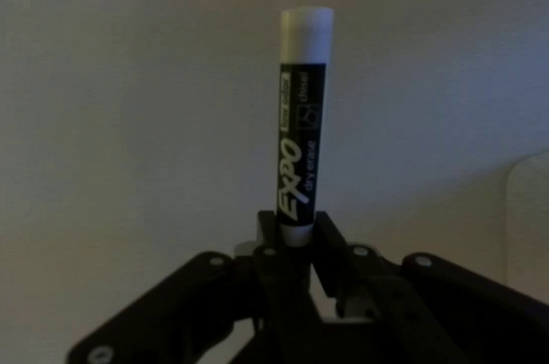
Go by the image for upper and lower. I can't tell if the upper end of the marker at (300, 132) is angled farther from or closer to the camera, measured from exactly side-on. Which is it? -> closer to the camera
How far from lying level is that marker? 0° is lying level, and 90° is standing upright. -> 5°
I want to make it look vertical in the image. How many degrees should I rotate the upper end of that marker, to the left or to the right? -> turn it to the left by 3°
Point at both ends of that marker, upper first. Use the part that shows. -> (307, 7) and (293, 246)
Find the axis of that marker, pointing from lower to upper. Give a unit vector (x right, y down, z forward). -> [0.03, -0.92, -0.38]
